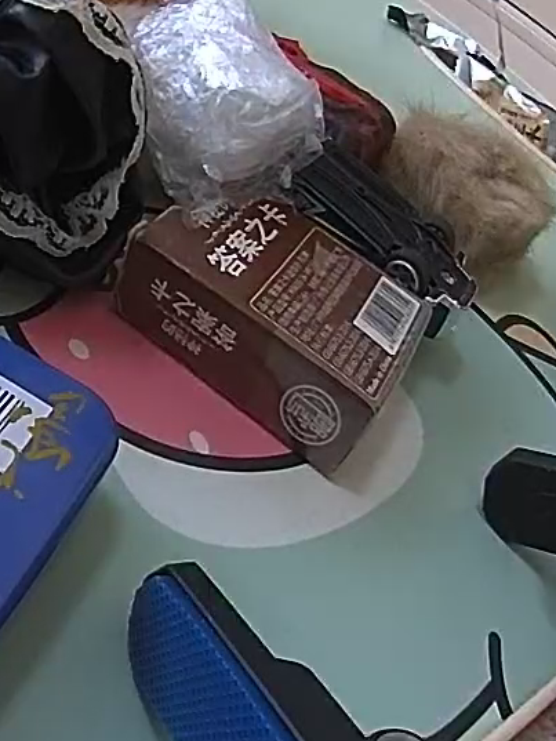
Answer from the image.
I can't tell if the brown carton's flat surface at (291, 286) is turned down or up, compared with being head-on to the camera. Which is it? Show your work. Normal (right, down, forward): (0.42, -0.62, -0.66)
Result: Up
